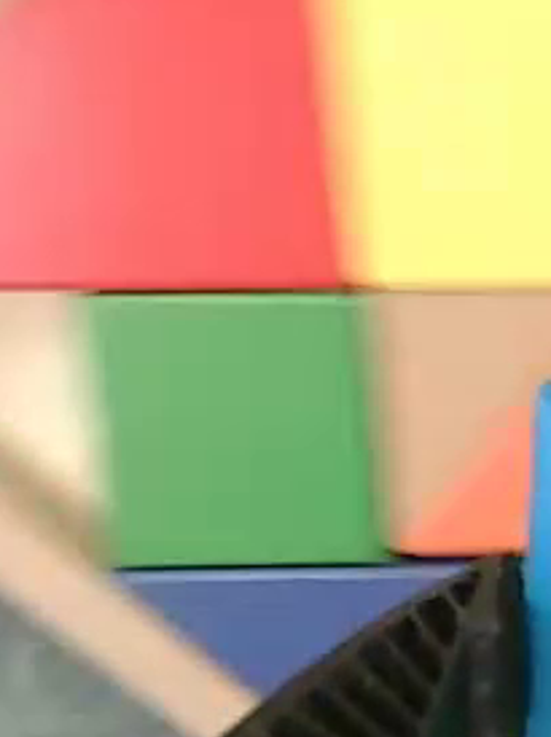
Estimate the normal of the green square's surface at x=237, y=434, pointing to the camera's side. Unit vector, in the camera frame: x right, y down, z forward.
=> x=-0.22, y=0.21, z=-0.95
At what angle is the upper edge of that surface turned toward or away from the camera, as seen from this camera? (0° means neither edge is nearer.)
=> 16 degrees toward the camera
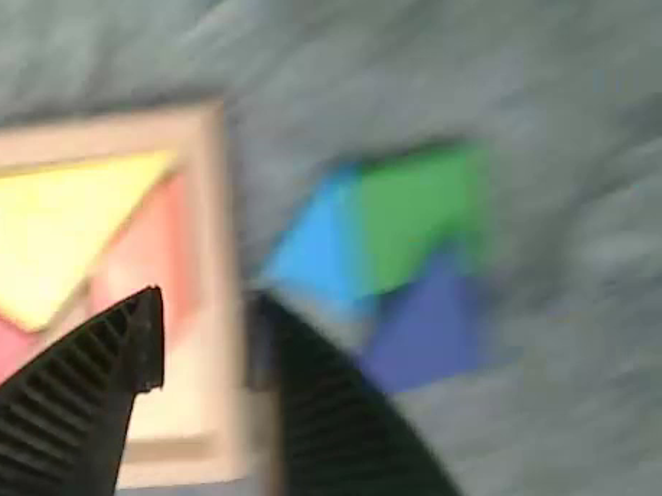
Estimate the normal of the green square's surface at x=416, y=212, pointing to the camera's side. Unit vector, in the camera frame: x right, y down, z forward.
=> x=0.13, y=0.45, z=-0.89
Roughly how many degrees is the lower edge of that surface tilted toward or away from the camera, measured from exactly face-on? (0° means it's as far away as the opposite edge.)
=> 24 degrees away from the camera
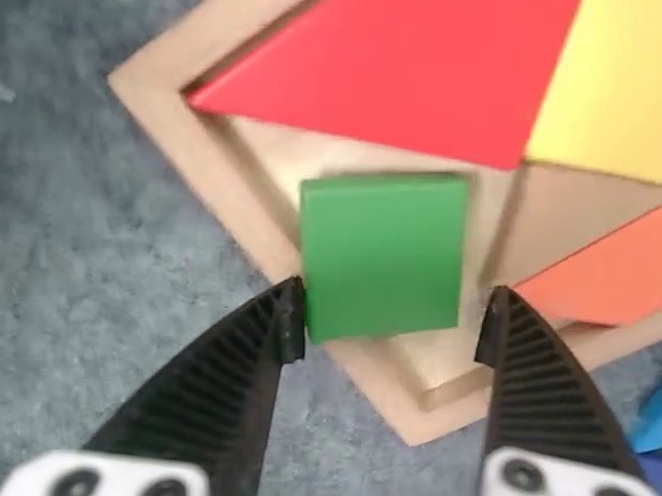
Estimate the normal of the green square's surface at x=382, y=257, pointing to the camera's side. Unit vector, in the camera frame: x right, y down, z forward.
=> x=0.04, y=0.45, z=-0.89
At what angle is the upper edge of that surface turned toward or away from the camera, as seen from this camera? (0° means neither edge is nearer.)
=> 28 degrees toward the camera
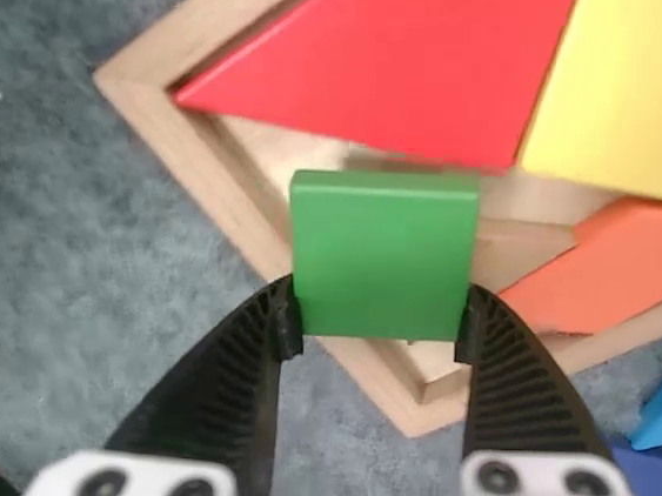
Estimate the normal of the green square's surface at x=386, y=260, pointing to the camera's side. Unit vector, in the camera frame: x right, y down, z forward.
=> x=-0.11, y=0.54, z=-0.83
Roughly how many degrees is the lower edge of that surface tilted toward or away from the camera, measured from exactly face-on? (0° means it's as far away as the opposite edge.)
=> 34 degrees away from the camera
